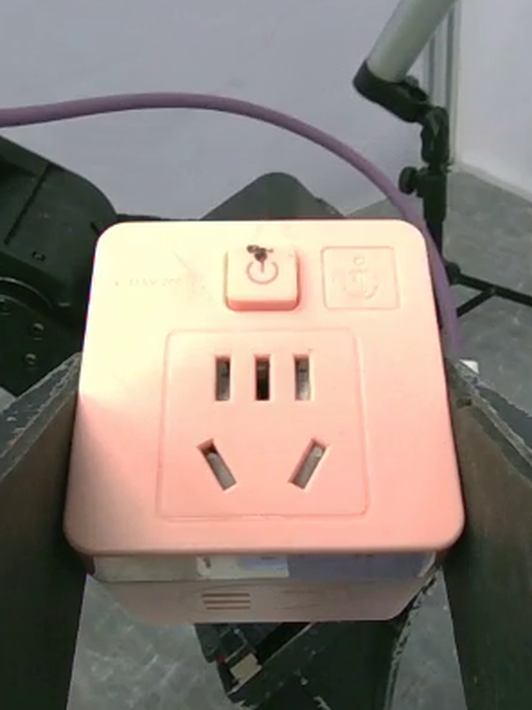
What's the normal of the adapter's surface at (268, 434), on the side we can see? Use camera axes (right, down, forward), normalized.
(0.00, -0.32, -0.95)
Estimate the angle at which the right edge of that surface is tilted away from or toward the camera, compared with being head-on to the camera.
0°
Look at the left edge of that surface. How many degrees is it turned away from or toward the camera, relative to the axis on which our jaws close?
toward the camera by 1°
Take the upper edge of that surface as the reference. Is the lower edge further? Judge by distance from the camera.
no
